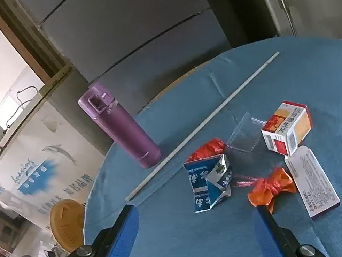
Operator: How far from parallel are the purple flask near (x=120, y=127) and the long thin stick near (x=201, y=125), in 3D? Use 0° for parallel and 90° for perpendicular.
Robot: 90 deg.
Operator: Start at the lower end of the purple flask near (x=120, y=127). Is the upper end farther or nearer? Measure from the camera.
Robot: Nearer.
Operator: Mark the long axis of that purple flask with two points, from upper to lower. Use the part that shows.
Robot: (x=86, y=89) and (x=156, y=163)
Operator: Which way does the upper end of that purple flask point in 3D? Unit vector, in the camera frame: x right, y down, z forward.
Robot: (-0.53, -0.67, -0.52)
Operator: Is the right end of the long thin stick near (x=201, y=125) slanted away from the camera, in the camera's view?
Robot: Yes.
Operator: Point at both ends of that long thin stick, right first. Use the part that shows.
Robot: (x=278, y=51) and (x=125, y=201)
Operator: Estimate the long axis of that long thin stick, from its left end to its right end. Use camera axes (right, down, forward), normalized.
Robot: (0.71, -0.68, 0.16)
